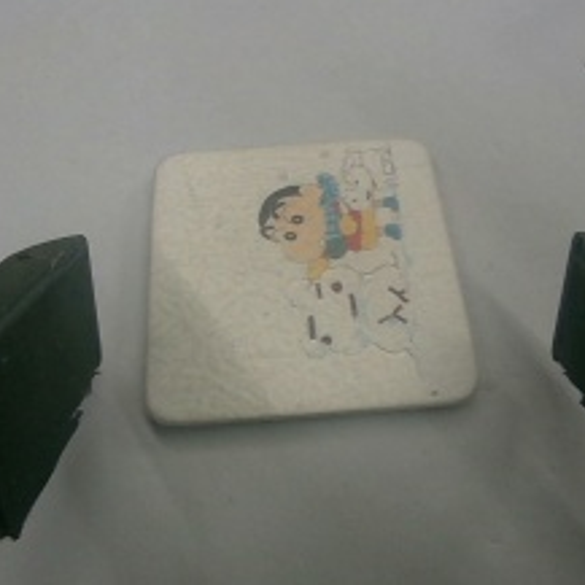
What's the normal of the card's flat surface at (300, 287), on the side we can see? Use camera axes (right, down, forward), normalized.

x=0.00, y=-0.42, z=-0.91

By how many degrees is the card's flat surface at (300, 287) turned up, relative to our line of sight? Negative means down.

25

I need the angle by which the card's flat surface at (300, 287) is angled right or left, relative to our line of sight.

right by 1°

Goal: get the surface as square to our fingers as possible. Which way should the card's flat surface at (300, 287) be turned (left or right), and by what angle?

turn it right by 2°

